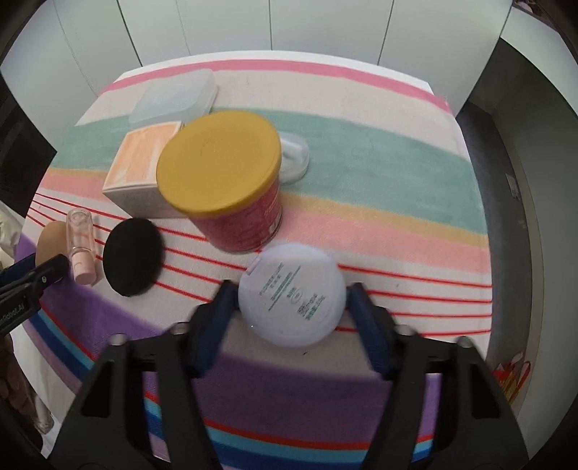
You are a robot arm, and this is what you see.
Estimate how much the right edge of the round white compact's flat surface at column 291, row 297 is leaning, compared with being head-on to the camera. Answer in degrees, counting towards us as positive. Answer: 1
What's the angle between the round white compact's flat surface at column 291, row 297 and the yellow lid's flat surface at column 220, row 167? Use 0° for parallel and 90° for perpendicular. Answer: 1°
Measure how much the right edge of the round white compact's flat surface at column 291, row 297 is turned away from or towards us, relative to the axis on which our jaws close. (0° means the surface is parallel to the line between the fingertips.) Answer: Towards by 1°
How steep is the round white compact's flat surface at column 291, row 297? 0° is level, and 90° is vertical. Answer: 1°
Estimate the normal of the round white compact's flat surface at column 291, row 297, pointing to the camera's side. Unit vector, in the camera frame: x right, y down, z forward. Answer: x=-0.03, y=-0.34, z=-0.94
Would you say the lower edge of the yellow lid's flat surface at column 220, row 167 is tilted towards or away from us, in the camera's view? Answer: Towards
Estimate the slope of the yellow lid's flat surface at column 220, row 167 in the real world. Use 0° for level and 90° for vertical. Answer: 2°
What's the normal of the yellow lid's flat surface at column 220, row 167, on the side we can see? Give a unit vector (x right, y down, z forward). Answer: x=-0.01, y=-0.32, z=-0.95
